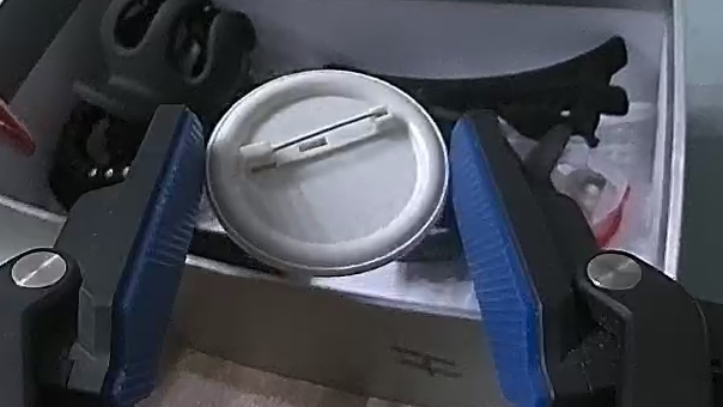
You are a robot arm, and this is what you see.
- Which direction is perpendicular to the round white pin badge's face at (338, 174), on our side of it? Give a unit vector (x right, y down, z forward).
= [-0.02, -0.37, -0.93]
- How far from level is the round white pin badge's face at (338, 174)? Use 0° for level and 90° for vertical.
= 14°
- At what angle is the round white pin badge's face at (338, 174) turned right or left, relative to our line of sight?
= 3° left
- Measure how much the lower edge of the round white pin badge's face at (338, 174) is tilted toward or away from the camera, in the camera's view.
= 24° toward the camera
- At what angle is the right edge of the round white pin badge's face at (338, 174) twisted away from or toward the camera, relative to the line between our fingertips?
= 3° toward the camera
